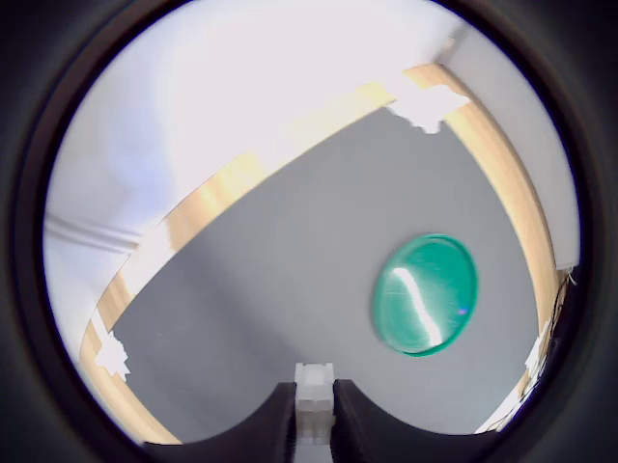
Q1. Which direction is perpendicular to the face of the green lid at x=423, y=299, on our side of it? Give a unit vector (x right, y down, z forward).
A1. (0.01, -0.15, -0.99)

